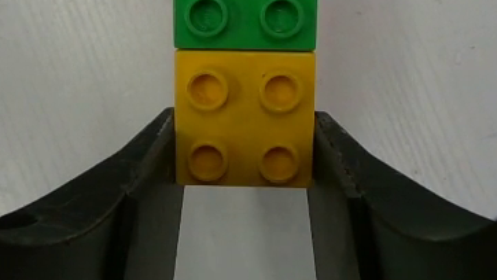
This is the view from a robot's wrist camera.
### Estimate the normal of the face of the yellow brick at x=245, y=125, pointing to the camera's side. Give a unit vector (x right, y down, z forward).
(0.00, 0.30, -0.95)

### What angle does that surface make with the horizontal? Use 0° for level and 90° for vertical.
6°.

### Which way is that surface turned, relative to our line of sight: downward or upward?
Downward.

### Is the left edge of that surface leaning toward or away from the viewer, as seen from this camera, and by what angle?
0°.

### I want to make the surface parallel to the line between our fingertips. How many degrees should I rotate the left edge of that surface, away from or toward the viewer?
0°.

